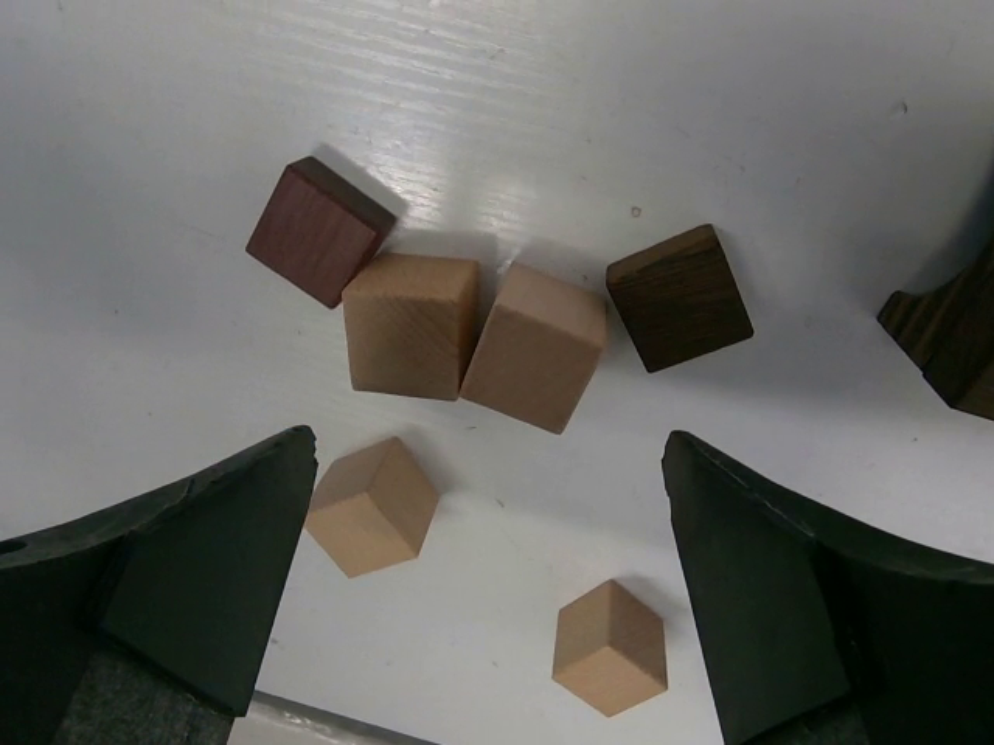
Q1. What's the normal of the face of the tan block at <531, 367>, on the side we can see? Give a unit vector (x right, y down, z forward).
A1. x=-0.13, y=0.47, z=-0.87

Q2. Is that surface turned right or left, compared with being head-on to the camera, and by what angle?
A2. 5 degrees left

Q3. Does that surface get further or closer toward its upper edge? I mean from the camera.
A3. closer

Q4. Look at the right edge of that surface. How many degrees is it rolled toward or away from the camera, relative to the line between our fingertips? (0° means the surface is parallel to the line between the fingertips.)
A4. 6 degrees toward the camera

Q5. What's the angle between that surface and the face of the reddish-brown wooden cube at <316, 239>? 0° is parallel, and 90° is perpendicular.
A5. 1 degree

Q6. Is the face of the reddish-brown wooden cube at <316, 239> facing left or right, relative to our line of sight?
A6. left

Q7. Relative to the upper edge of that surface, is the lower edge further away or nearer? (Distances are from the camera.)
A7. further away

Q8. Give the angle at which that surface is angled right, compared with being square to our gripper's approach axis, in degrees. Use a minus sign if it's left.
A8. -8

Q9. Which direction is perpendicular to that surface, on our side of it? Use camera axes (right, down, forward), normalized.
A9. x=-0.16, y=0.48, z=-0.86

